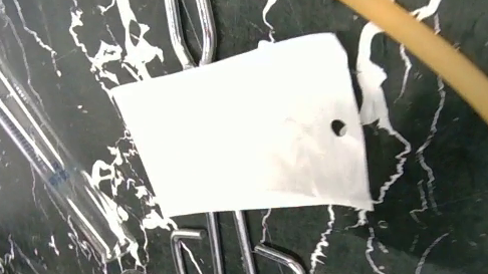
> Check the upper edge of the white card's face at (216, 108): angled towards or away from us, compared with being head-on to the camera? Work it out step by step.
Normal (right, down, forward): x=-0.38, y=0.36, z=-0.85
Result: towards
